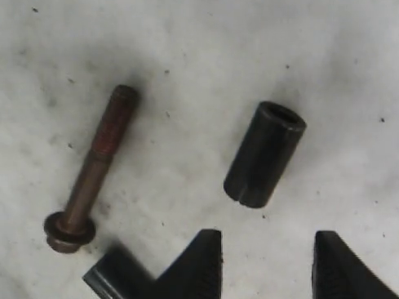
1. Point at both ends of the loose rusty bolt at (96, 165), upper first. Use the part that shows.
(129, 86) and (59, 252)
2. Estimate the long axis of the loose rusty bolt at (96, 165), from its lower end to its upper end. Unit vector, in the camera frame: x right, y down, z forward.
[0.41, -0.83, -0.39]
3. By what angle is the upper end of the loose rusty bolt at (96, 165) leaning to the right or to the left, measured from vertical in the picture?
23° right
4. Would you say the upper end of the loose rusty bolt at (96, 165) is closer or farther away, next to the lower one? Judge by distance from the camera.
closer
